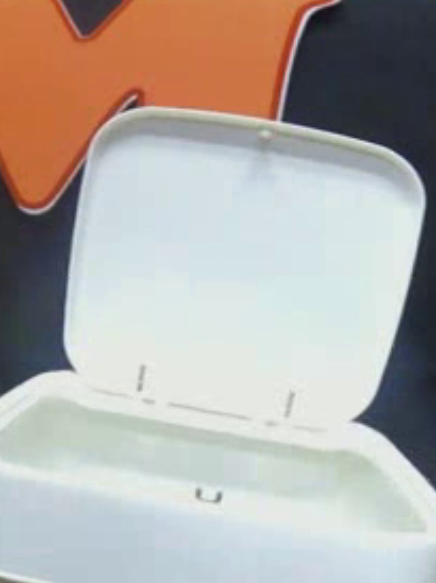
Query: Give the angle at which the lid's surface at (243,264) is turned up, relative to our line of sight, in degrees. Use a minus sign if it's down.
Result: -5
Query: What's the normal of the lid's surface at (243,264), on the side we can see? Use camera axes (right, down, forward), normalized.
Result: (-0.04, 0.13, -0.99)
